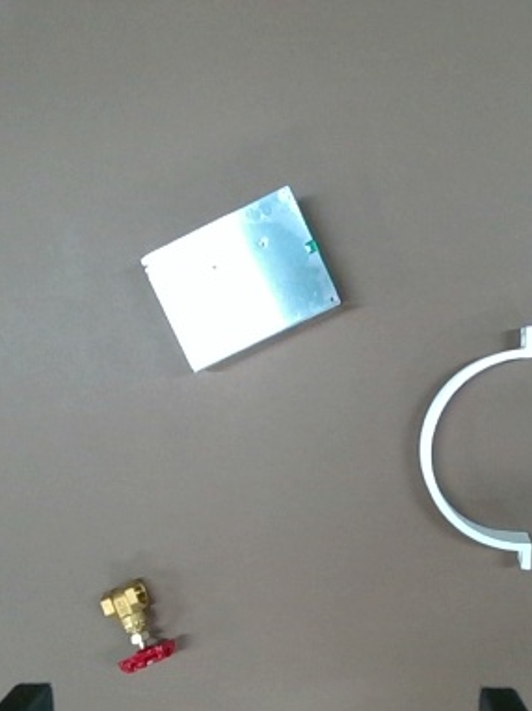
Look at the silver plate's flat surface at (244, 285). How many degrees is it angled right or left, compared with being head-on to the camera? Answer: 9 deg left.
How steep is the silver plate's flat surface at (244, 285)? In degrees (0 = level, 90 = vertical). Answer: 1 deg.
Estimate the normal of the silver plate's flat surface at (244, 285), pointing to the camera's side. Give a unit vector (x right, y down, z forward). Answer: x=-0.13, y=0.04, z=-0.99
